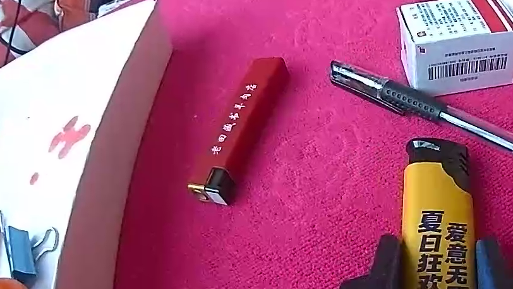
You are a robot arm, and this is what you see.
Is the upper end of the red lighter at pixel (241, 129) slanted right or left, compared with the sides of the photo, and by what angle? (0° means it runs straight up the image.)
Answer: right by 25°
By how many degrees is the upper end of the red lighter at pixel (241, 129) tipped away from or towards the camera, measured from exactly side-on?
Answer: away by 34°
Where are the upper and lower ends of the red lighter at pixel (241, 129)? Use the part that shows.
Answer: (278, 55) and (208, 204)
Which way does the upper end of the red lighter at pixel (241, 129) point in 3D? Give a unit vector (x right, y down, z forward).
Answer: [0.34, -0.78, 0.53]
